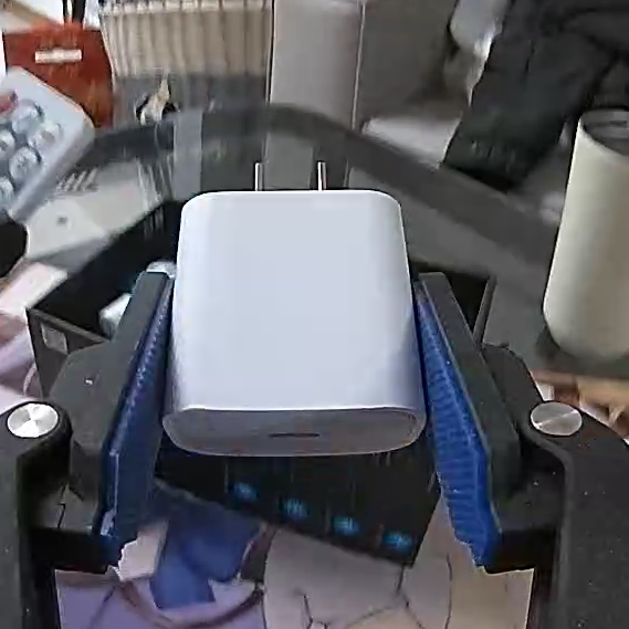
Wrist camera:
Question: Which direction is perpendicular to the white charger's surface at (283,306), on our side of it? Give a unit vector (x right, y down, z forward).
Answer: (-0.05, -0.34, -0.94)

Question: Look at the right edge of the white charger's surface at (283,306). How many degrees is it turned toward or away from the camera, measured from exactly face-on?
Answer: Toward by 5°

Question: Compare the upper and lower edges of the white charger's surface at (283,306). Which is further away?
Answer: Upper

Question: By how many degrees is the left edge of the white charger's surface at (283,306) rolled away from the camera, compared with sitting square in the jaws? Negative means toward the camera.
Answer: 5

